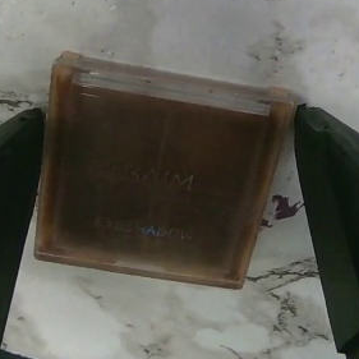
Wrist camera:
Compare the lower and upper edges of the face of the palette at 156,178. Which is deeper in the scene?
the lower edge
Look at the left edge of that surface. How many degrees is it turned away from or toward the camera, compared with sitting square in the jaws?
0°
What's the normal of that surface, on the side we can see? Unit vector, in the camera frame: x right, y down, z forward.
[-0.04, 0.52, -0.85]
